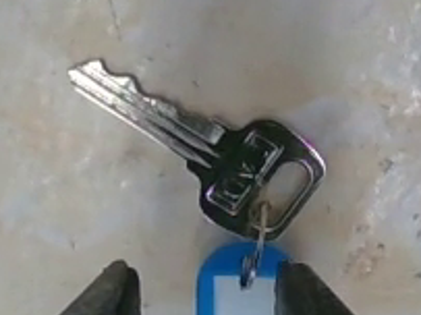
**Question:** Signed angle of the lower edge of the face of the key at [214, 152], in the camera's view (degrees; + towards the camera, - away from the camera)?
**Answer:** -19

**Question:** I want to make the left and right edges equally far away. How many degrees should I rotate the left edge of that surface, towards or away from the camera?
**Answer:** turn it 4° towards the camera

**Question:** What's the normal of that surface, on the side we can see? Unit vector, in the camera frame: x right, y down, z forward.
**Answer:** x=-0.07, y=0.33, z=-0.94

